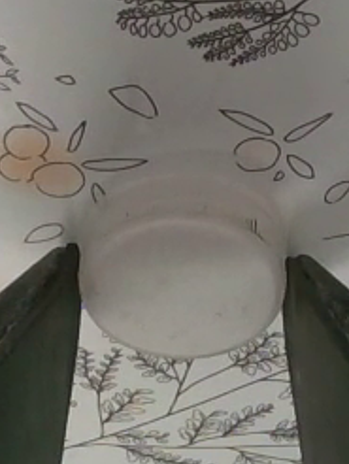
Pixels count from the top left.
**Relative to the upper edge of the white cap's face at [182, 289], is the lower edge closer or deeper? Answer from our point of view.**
deeper

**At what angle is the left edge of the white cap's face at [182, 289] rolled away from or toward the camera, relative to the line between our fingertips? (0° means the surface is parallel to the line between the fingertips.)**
away by 1 degree

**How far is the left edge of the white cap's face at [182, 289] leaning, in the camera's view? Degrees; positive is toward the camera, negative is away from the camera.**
-2

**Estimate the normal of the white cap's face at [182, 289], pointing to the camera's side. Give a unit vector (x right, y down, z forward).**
x=-0.04, y=0.59, z=-0.81

